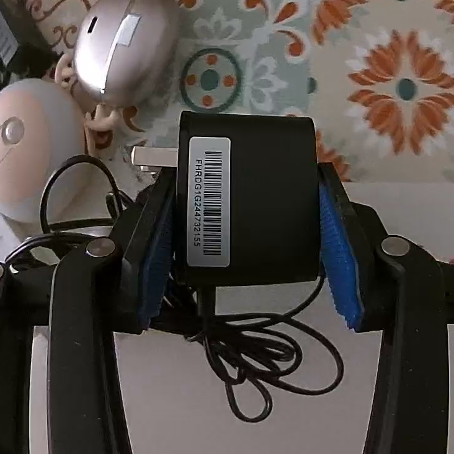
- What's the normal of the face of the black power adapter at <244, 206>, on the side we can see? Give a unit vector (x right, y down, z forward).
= [0.01, 0.00, -1.00]
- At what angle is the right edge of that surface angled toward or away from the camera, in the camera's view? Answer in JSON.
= {"direction": "away", "degrees": 3}
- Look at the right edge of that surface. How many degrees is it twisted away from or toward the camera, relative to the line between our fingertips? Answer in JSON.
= {"direction": "away", "degrees": 3}
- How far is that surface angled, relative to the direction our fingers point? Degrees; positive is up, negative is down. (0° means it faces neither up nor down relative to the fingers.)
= 37
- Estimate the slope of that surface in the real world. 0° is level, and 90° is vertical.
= 13°.
